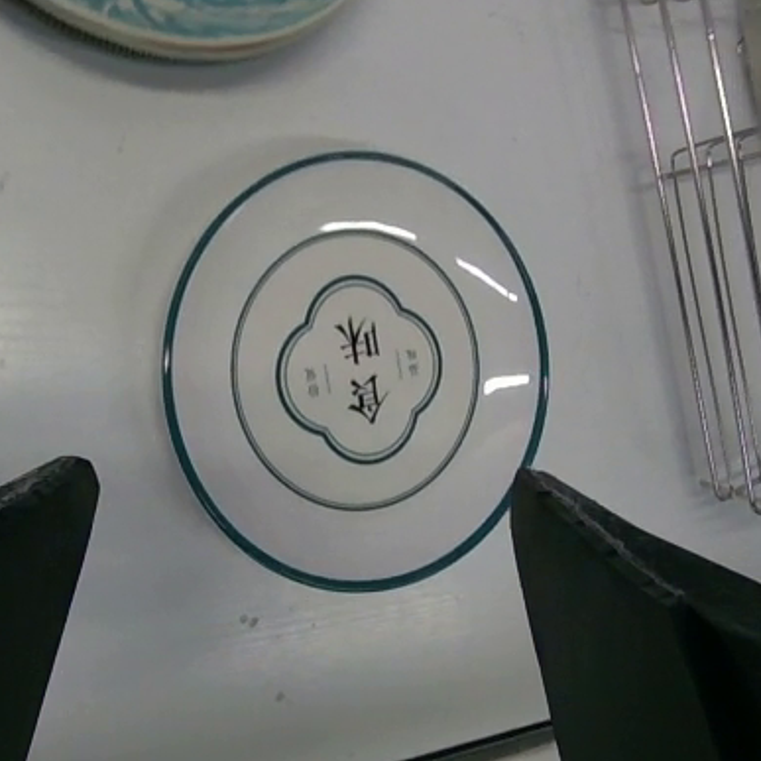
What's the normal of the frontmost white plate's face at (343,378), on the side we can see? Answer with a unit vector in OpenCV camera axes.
(0.49, -0.02, -0.87)
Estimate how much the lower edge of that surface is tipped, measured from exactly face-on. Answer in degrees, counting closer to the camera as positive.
2
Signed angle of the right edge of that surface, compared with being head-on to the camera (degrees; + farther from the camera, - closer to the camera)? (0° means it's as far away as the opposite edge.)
26
